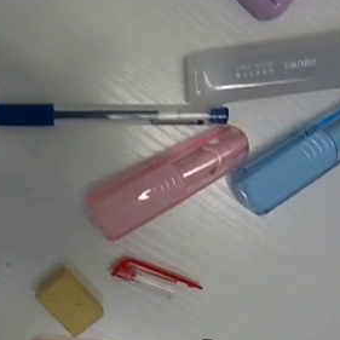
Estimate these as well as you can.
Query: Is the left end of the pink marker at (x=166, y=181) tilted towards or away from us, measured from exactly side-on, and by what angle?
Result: 7° towards.
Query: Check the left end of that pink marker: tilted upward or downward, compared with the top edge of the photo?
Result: Down.
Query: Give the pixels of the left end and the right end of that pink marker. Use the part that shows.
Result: (x=93, y=223) and (x=245, y=136)
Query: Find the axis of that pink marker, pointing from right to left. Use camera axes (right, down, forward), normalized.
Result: (-0.86, 0.48, -0.14)
